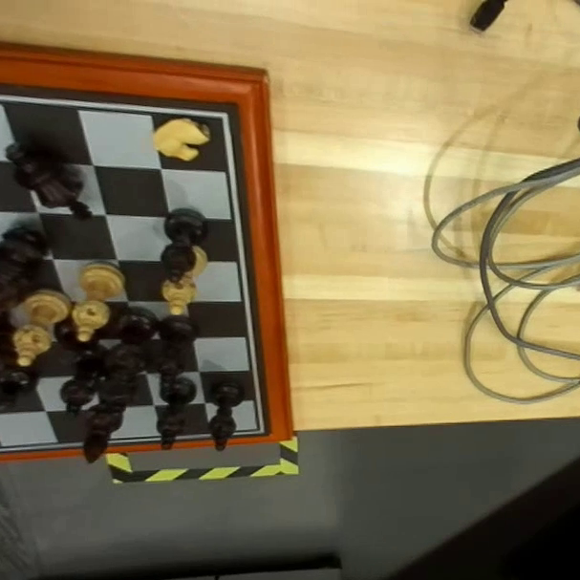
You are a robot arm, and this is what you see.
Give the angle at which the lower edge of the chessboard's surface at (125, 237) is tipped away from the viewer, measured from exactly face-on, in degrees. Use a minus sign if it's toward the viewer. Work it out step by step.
Normal (right, down, forward): x=-0.02, y=0.59, z=-0.81
Result: 33
